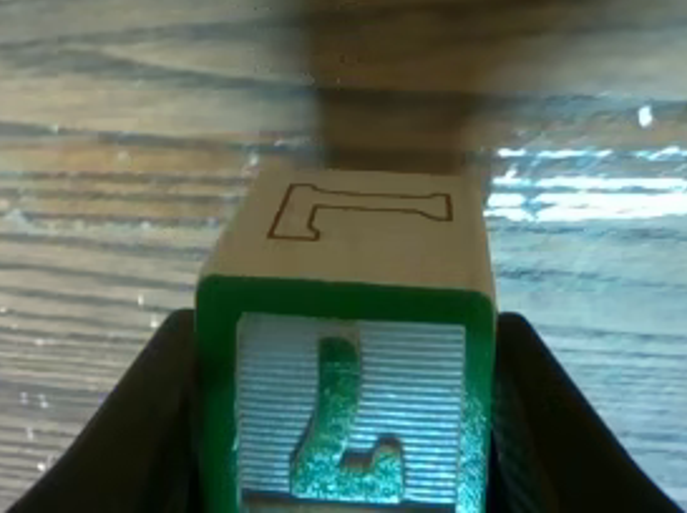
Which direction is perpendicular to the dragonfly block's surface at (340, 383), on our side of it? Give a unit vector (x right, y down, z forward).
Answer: (-0.08, 0.34, -0.94)
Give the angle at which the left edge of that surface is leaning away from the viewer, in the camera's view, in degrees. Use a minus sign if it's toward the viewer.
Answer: 5
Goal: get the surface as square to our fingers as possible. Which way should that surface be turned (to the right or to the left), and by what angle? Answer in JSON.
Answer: {"turn": "right", "degrees": 3}
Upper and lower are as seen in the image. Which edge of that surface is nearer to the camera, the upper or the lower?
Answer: the upper edge
